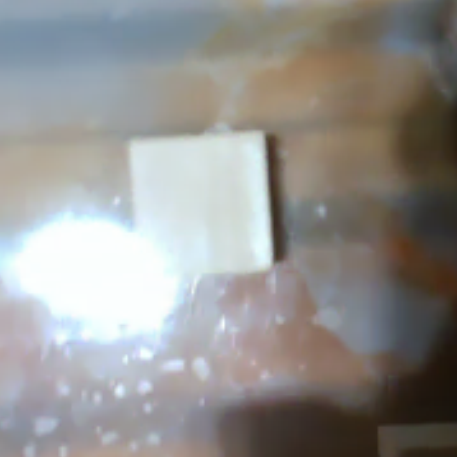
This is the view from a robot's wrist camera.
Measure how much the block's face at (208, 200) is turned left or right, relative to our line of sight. 3 degrees left
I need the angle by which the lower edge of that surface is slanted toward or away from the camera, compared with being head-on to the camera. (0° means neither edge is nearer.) 1 degree toward
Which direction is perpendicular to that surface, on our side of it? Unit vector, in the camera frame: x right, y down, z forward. (-0.04, 0.01, -1.00)
